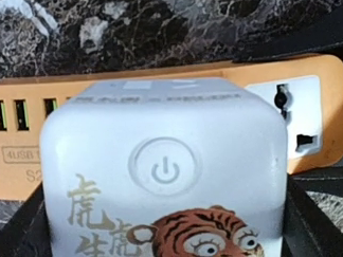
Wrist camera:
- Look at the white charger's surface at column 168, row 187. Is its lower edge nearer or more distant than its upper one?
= More distant.
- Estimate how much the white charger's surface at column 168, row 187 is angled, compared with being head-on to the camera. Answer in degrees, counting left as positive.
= -3
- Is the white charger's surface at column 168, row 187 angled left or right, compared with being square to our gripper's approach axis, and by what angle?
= 3 degrees right.
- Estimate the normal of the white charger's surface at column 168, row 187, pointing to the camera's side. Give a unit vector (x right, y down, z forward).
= (0.05, 0.23, -0.97)
